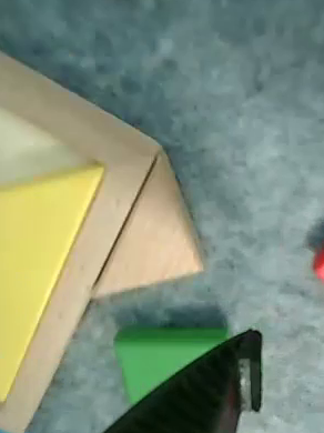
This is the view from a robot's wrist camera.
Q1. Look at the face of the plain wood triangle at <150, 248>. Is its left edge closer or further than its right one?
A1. further

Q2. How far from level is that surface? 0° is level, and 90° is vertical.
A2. 3°

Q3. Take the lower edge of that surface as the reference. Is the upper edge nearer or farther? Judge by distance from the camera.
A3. nearer

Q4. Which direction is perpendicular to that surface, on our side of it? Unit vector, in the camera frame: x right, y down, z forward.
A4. [-0.24, 0.42, -0.87]

